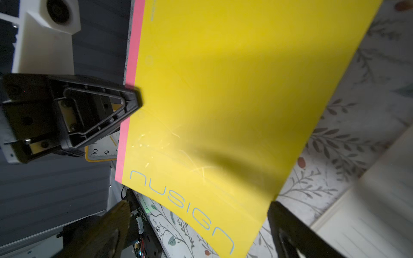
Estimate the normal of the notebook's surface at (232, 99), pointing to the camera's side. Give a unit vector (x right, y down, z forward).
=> x=-0.37, y=0.26, z=-0.89
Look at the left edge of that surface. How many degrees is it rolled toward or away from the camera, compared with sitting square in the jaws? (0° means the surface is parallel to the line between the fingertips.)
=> 24 deg away
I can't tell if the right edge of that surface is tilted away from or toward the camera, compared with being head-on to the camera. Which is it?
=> toward
